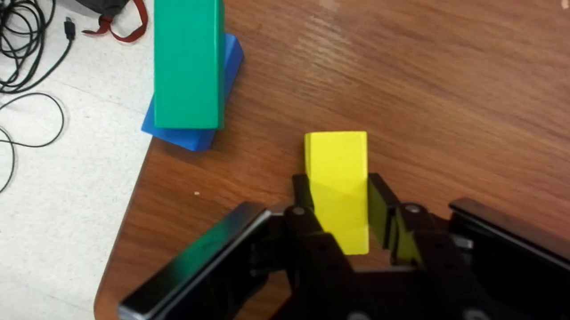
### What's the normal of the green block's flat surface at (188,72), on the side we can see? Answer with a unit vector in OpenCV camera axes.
(-0.04, 0.06, -1.00)

